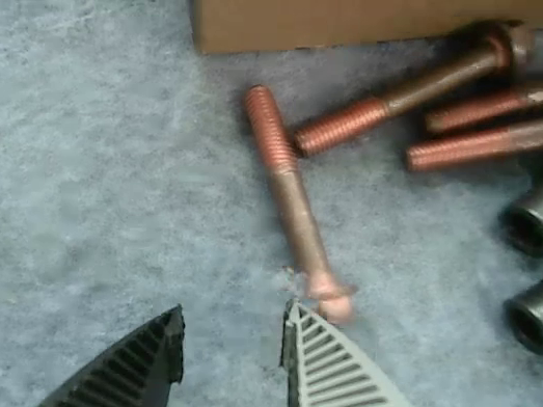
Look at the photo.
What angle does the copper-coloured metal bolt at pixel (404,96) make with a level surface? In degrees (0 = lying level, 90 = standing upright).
4 deg.
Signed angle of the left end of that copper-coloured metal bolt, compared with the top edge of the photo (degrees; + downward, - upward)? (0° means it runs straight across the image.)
25
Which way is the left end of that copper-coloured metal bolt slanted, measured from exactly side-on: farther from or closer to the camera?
Closer.
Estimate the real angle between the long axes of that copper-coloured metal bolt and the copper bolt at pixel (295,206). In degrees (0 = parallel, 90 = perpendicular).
82 deg.
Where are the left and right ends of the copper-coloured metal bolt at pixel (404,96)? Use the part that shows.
(297,147) and (533,36)
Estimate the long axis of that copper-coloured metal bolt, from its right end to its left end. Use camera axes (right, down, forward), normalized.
[-0.90, 0.42, -0.12]
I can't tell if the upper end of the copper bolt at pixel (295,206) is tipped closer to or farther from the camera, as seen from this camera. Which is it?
Farther.
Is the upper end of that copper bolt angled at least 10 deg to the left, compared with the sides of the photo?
Yep.
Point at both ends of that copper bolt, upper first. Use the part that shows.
(253,87) and (336,324)
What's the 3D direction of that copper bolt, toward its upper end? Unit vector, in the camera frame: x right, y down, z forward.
[-0.31, -0.91, 0.29]
